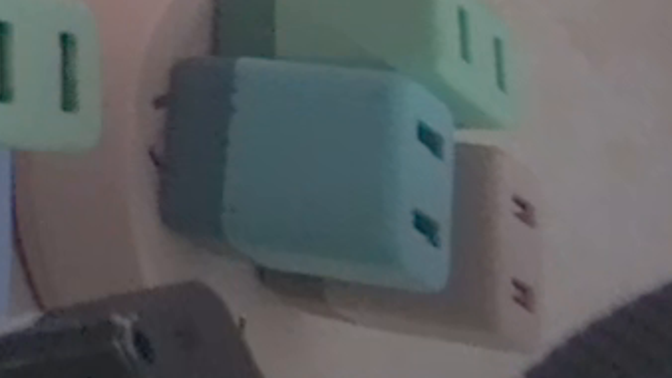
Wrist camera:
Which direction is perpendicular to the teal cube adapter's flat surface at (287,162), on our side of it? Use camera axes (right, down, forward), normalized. (-0.34, -0.25, -0.91)
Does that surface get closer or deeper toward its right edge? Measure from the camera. closer
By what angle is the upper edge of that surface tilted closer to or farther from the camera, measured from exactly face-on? 16 degrees farther
